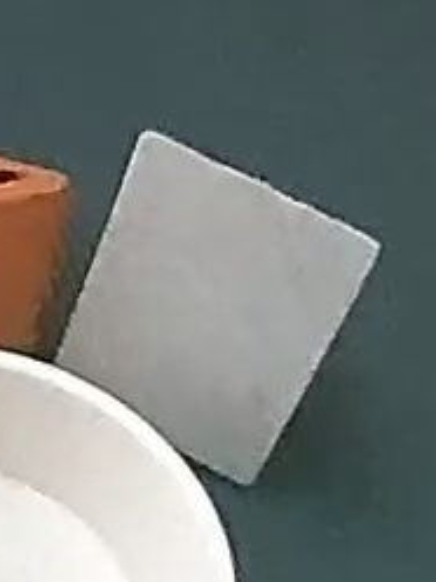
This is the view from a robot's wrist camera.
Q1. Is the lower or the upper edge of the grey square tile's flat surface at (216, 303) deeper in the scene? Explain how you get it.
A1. Normal (right, down, forward): (-0.17, 0.56, -0.81)
Result: The lower edge.

